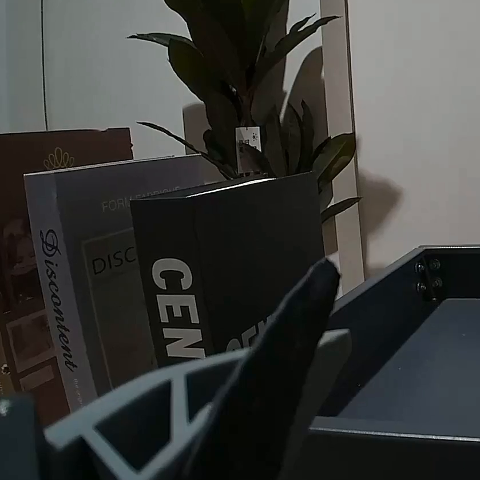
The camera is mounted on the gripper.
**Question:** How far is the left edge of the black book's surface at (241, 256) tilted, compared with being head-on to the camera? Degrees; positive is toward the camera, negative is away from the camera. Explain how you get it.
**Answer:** Normal (right, down, forward): x=0.82, y=-0.01, z=-0.57
Result: 55

